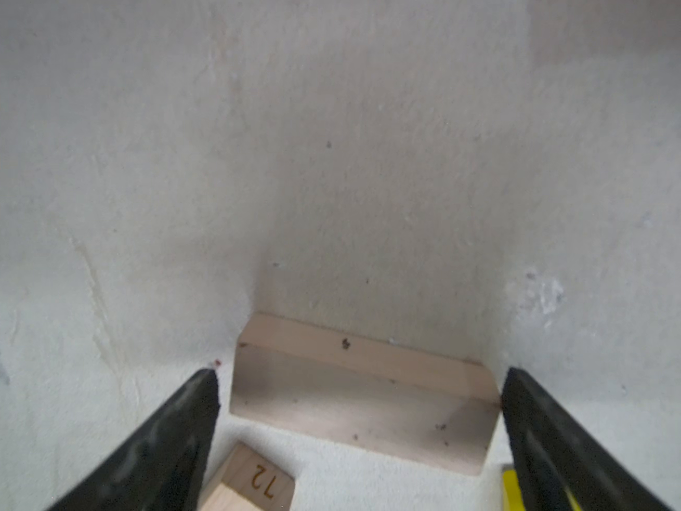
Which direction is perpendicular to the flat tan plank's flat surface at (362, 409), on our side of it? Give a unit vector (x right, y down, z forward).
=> (-0.13, 0.35, -0.93)
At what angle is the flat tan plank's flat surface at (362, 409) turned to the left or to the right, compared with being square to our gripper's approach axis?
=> 5° left.
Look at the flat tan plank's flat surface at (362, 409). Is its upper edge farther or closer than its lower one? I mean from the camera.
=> Closer.
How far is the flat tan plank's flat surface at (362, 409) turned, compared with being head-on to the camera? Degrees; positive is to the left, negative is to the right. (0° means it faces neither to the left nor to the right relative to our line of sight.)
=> 6
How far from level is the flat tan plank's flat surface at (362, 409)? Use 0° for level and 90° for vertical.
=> 2°.
